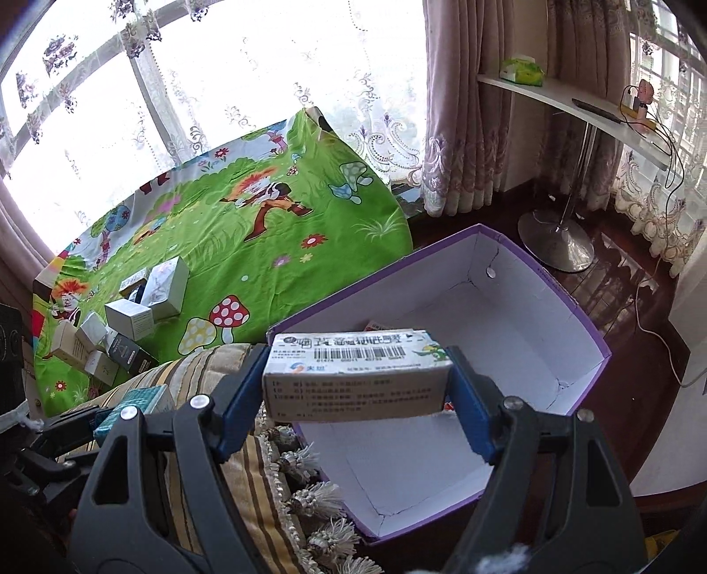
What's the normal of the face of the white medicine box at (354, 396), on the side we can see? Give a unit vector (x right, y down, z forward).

(0.10, 0.20, -0.97)

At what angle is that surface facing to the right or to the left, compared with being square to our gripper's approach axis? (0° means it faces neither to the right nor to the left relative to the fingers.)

Right by 7 degrees.

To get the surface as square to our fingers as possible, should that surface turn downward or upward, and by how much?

Turn it down by 6 degrees.

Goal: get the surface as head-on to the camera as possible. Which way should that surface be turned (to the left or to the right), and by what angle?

Turn it left by 8 degrees.

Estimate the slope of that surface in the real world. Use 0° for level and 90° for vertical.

52 degrees.

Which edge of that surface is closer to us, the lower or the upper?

Upper.

